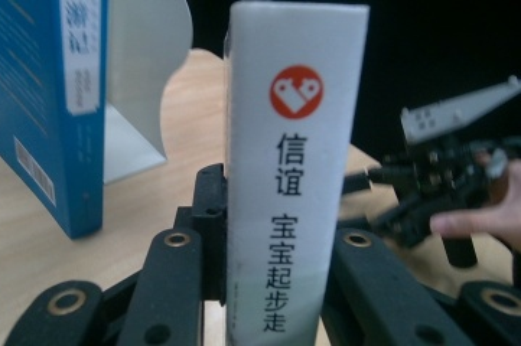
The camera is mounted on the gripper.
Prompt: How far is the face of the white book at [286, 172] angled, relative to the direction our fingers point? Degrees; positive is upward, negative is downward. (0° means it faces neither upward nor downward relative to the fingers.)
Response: -4

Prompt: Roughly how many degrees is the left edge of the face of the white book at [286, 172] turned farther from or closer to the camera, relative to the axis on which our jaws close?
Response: 2 degrees farther

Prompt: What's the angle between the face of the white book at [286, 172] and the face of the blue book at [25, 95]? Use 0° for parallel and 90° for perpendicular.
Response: 39 degrees

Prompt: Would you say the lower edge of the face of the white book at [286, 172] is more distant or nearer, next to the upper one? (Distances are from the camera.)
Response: more distant

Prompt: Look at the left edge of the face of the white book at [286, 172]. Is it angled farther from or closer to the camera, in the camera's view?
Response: closer

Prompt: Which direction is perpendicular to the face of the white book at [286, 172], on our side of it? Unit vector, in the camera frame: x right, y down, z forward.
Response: [0.09, 0.37, -0.92]

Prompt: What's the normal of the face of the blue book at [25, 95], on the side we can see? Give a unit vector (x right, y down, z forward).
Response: [-0.55, 0.34, -0.76]

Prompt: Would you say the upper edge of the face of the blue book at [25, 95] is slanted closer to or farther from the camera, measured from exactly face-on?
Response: closer

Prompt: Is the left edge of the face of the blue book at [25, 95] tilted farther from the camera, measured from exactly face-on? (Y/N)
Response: Y

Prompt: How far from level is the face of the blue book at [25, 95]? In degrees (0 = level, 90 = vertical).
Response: 88 degrees

